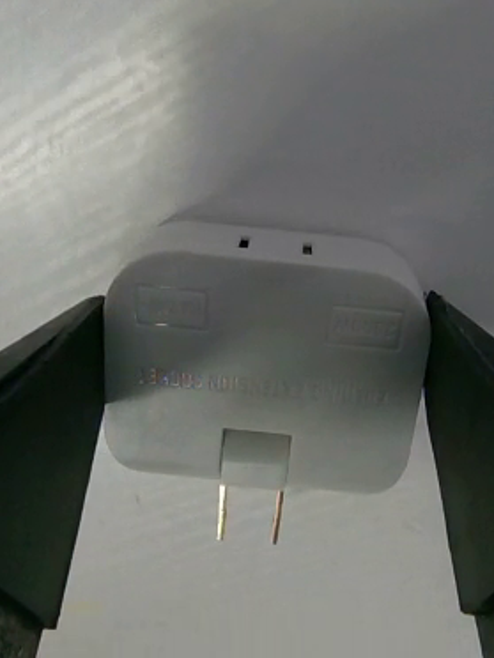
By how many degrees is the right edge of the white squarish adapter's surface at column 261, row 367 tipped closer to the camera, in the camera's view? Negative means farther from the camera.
4
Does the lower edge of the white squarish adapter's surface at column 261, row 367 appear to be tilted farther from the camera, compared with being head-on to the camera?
yep
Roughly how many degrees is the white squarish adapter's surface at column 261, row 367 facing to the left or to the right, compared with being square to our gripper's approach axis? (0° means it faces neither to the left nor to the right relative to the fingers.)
to the left by 1°
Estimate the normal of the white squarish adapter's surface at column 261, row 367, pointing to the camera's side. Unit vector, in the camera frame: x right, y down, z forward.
x=-0.08, y=0.46, z=-0.88
